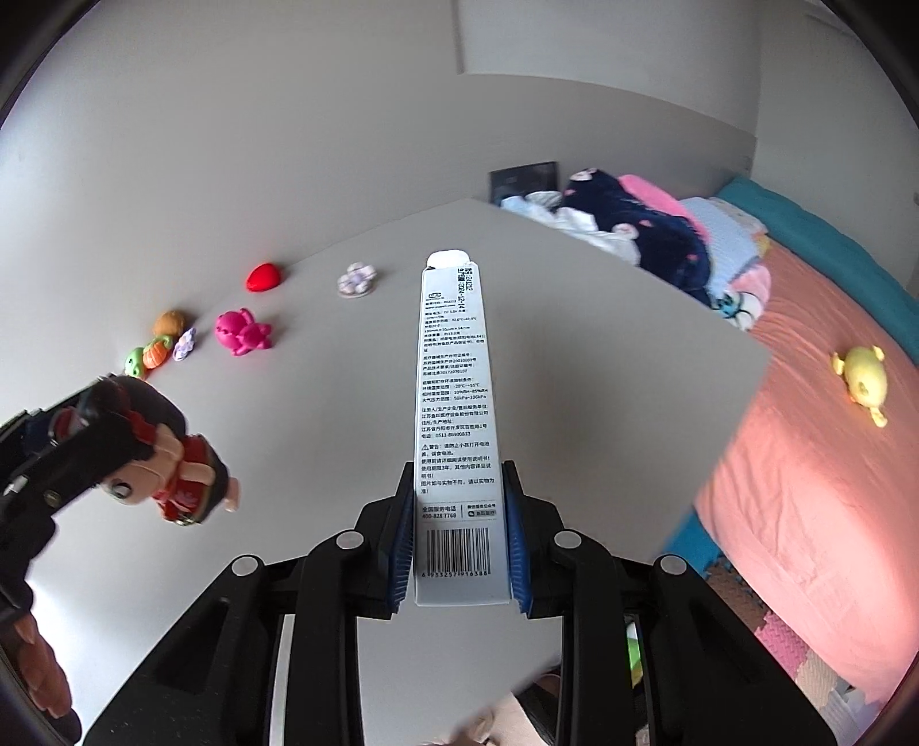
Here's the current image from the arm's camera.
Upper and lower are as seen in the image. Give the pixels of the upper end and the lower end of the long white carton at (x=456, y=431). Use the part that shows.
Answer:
(x=453, y=255) and (x=460, y=606)
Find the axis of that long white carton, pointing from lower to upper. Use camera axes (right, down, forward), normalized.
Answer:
x=-0.02, y=-0.82, z=0.57
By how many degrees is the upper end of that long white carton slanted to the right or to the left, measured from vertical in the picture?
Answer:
1° left
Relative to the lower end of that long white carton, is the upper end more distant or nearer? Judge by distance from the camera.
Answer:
more distant
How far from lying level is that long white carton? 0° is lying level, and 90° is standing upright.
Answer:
9°
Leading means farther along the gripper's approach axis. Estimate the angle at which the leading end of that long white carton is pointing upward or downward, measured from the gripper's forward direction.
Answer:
43° up
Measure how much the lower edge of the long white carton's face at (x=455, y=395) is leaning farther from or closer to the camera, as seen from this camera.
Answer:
33° closer
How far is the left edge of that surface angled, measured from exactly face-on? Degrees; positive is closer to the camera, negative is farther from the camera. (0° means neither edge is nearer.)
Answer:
-6
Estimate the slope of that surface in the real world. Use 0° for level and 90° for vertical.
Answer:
7°
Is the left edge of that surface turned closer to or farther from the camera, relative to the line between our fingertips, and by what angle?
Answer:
5° farther
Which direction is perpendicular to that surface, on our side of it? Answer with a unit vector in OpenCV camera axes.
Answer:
x=-0.08, y=-0.59, z=-0.80
